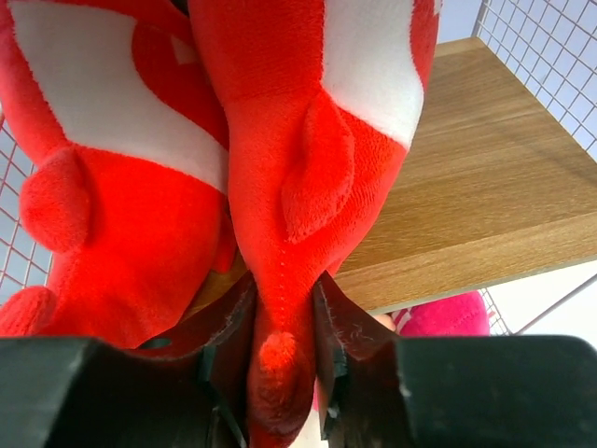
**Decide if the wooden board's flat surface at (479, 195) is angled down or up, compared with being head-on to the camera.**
up

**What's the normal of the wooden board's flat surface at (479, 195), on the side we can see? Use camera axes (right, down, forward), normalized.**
x=-0.09, y=-0.56, z=-0.82

